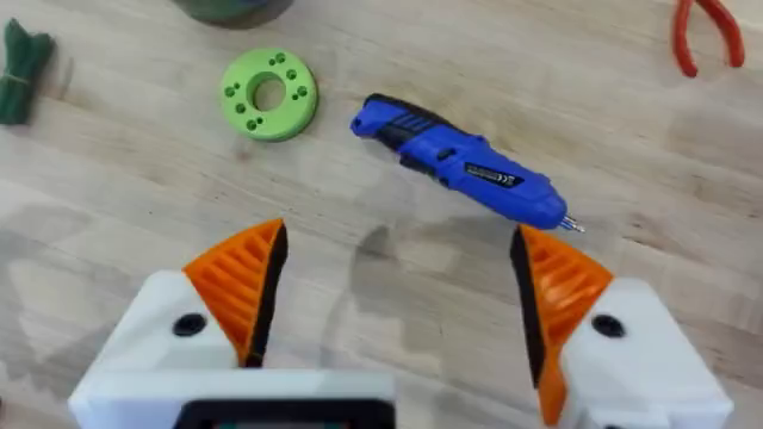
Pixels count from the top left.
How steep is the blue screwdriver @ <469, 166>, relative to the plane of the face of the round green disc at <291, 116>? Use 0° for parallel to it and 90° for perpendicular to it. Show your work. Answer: Ends: right <584, 230>; left <361, 105>
Axis, left to right (right, down, forward): x=0.85, y=0.51, z=-0.12
Other normal: x=-0.05, y=-0.04, z=-1.00
Result: 3 degrees
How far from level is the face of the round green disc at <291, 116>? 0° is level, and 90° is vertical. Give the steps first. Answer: Normal (right, down, forward): x=-0.05, y=-0.04, z=-1.00
Up: x=-0.06, y=-0.05, z=-1.00
Result: 1 degree
